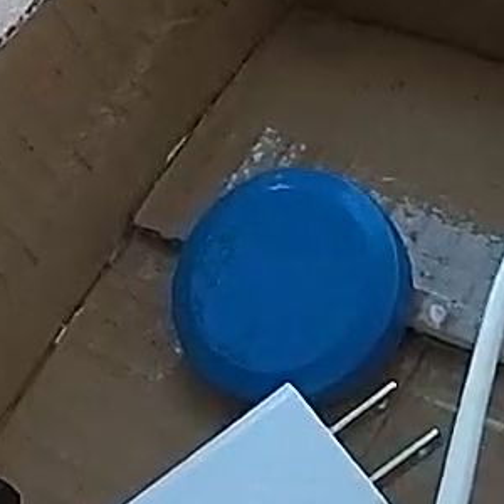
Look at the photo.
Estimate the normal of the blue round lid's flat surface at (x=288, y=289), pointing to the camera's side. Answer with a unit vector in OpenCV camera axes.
(-0.36, -0.33, -0.87)
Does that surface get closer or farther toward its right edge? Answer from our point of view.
closer
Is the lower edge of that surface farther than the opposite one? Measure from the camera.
no
